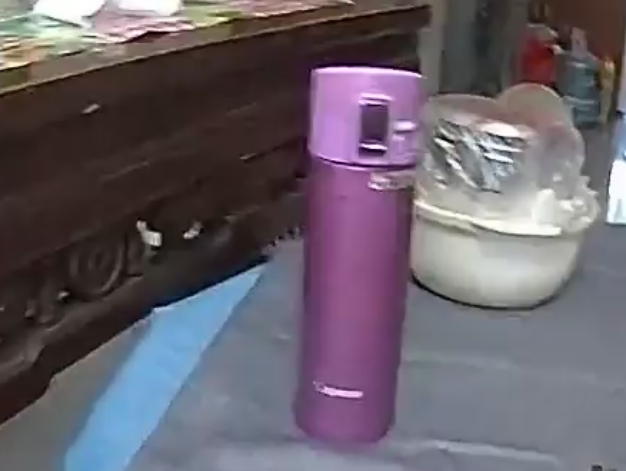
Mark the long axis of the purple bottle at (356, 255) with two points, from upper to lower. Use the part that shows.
(367, 67) and (343, 444)

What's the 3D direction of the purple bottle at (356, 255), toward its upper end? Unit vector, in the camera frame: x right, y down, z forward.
(0.04, -0.93, -0.36)

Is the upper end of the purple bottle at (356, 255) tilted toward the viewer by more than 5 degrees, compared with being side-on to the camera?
yes

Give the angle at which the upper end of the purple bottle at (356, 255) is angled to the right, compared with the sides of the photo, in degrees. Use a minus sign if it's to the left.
4

